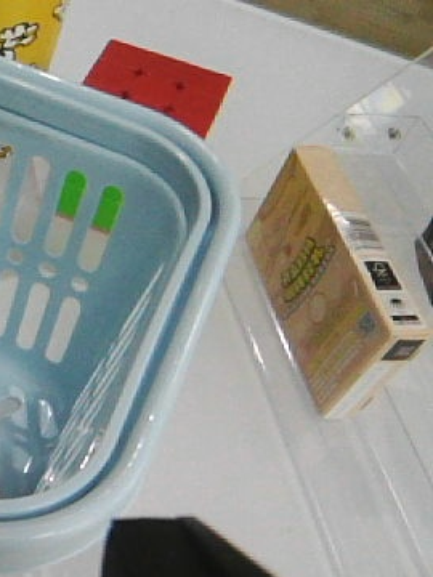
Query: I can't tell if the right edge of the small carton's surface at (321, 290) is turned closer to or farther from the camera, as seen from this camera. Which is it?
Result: Closer
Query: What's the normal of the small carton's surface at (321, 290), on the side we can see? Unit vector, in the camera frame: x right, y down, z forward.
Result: x=-0.90, y=-0.01, z=-0.44
